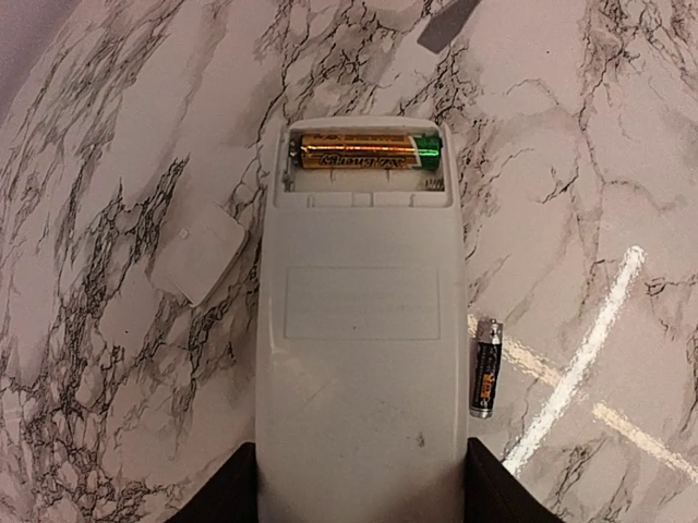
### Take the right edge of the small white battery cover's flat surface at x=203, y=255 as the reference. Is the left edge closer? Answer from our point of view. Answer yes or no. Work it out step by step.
Normal (right, down, forward): (-0.22, -0.11, -0.97)
Result: No

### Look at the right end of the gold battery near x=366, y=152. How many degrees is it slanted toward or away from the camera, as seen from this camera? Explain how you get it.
Ends: right x=440, y=155; left x=291, y=152
Axis, left to right (right, down, forward): (1.00, 0.03, -0.07)
Result: Toward the camera by 2°

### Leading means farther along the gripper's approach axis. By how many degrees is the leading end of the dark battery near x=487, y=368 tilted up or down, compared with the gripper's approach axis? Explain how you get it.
Ends: upper x=491, y=319; lower x=481, y=418
Axis, lower to upper (right, down, forward): (0.10, -0.98, 0.15)
Fingers: (0.02, -0.39, 0.92)
Result: Up by 59°

